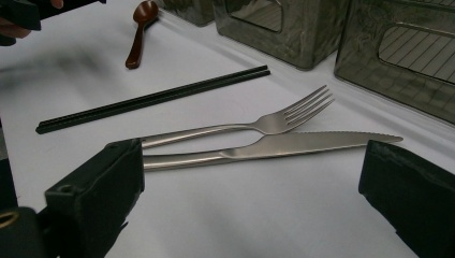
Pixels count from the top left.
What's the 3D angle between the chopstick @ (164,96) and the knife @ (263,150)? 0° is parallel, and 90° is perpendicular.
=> 9 degrees
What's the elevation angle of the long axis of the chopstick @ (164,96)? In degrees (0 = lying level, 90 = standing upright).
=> 0 degrees
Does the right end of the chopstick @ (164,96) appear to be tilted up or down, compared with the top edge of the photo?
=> up
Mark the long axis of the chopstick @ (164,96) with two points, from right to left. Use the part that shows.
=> (269,69) and (35,129)
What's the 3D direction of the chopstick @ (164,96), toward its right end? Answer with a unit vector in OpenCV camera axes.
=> [0.97, -0.25, 0.04]
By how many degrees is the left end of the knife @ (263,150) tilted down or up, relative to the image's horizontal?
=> 8 degrees down
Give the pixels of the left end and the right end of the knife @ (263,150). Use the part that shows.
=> (143,166) and (401,130)
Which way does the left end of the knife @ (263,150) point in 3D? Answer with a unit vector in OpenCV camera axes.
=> [-0.99, 0.15, 0.07]
